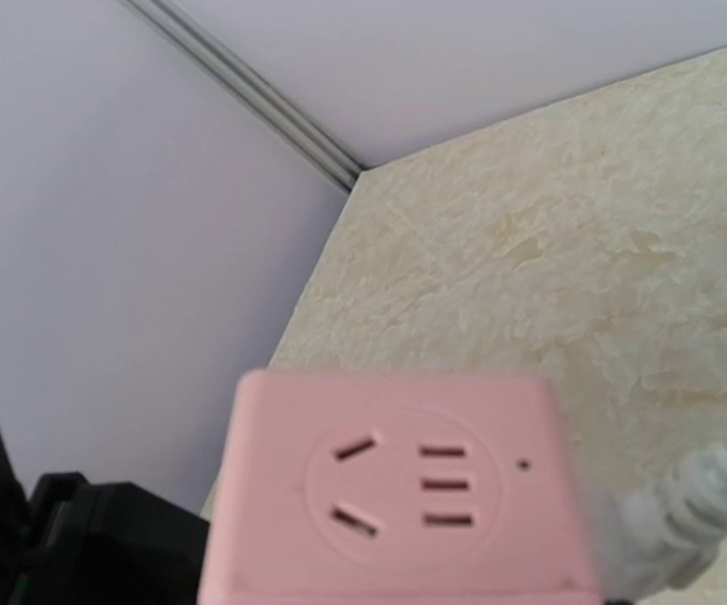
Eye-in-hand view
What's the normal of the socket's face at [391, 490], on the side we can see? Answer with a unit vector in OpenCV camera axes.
[0.03, -0.78, -0.62]
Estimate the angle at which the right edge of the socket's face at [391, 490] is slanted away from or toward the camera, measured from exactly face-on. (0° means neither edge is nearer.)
4° away.
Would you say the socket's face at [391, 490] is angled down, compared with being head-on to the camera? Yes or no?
No.
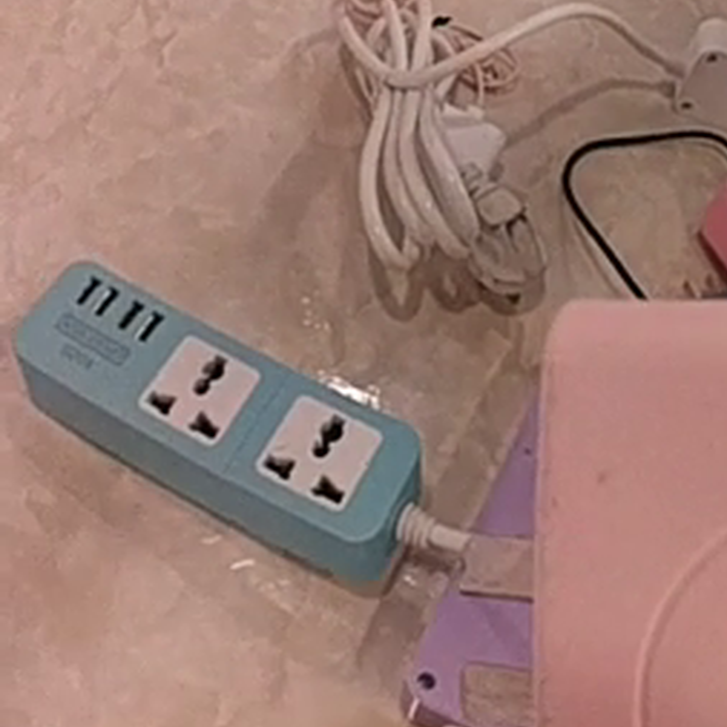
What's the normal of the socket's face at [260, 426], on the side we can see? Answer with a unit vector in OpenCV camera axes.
[0.08, -0.56, -0.82]
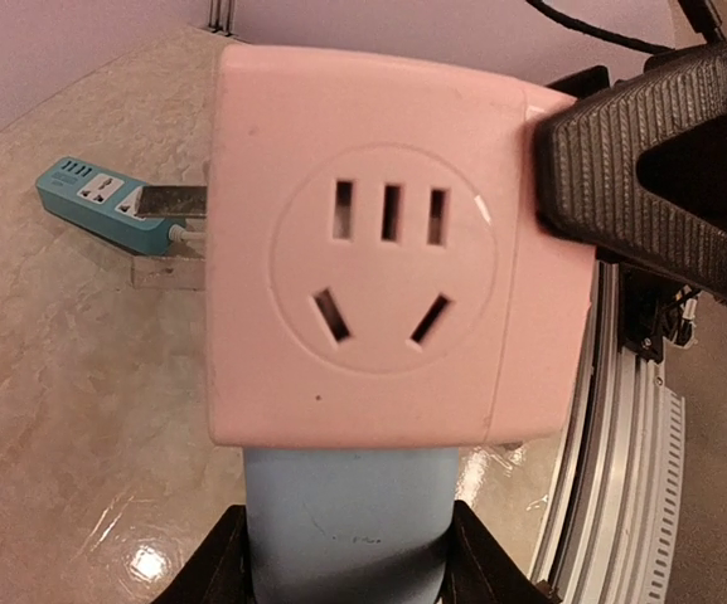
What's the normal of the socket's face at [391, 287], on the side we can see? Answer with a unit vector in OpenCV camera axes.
[0.13, 0.19, -0.97]
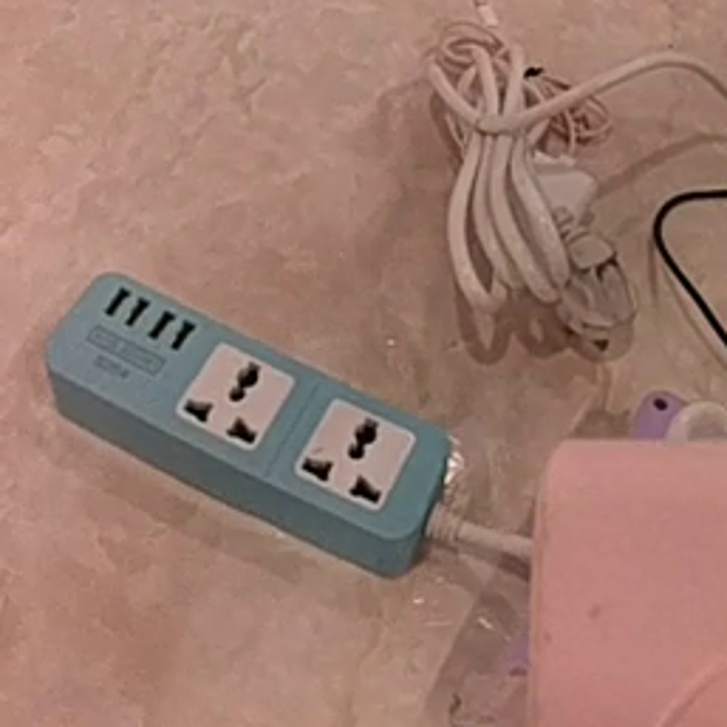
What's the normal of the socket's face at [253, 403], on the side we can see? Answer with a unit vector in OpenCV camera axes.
[0.05, -0.56, -0.82]
